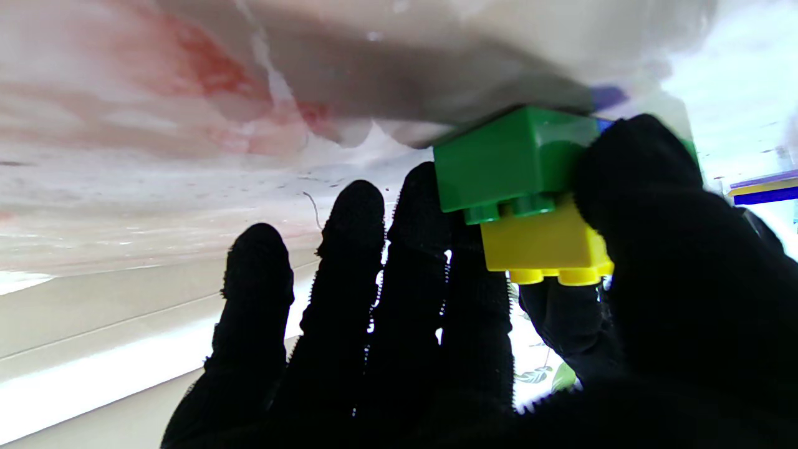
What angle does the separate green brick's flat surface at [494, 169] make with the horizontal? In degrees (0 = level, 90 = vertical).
86 deg.
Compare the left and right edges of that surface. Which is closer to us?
Right.
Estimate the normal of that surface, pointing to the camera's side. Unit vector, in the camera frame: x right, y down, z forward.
(-0.72, 0.11, -0.69)
